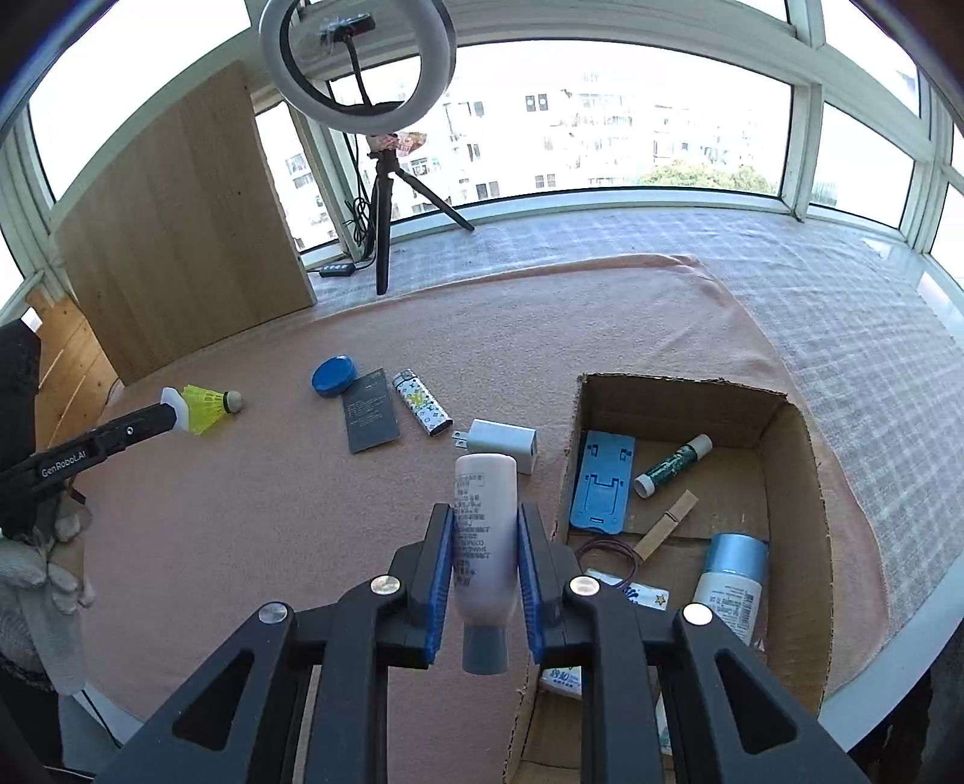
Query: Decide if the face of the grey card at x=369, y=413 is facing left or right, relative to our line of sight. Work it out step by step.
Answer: Normal (right, down, forward): x=-0.22, y=-0.64, z=-0.74
Result: Left.
